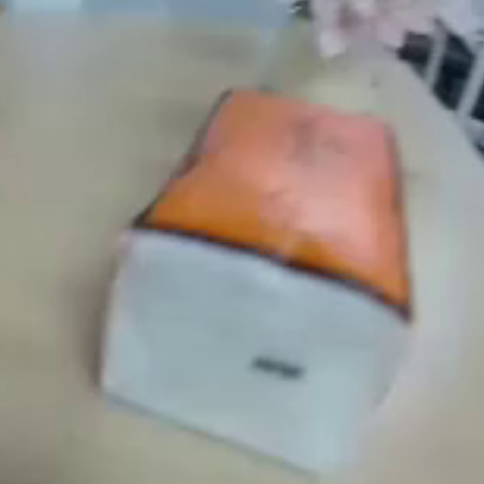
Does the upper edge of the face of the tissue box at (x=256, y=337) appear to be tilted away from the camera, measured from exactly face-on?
no

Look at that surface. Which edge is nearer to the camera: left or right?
the right edge

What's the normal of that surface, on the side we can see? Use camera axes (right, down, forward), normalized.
[-0.13, 0.34, -0.93]

